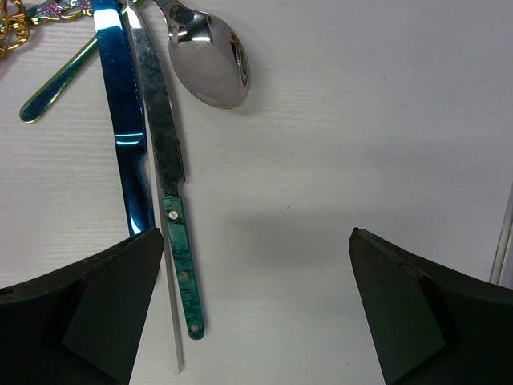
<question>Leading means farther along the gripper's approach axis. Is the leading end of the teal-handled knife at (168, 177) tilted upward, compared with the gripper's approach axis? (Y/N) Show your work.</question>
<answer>Ends: upper (139, 0); lower (196, 340)
Axis, lower to upper (right, down, forward): x=-0.09, y=-0.96, z=-0.27
Fingers: x=0.00, y=-0.76, z=0.65
Result: Y</answer>
